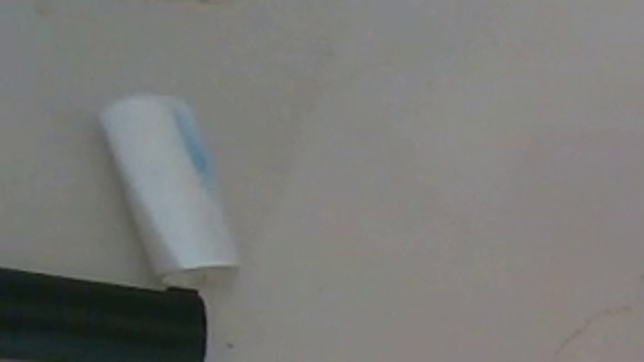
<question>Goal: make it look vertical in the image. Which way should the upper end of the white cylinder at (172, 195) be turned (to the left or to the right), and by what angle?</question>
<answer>Turn it 18° right</answer>
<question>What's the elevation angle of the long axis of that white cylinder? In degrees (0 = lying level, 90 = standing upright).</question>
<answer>1°</answer>
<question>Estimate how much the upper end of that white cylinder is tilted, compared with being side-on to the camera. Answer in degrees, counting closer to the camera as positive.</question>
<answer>-17</answer>
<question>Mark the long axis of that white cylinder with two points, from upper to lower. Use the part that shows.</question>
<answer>(140, 96) and (201, 286)</answer>
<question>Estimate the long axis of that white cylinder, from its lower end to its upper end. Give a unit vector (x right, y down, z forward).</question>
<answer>(-0.21, -0.94, 0.28)</answer>
